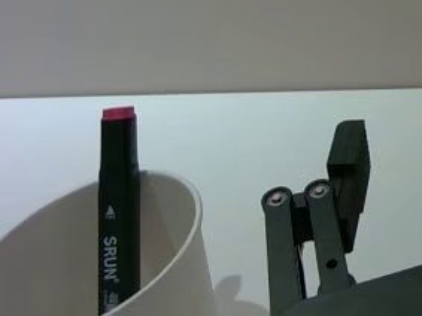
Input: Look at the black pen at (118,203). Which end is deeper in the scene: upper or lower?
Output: lower
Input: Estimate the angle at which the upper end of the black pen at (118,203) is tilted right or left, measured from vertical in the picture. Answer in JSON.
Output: {"direction": "none", "degrees": 0}
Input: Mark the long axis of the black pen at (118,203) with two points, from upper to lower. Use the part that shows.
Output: (118,108) and (117,309)
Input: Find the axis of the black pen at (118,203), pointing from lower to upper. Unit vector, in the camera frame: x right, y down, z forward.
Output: x=-0.07, y=-0.98, z=-0.21
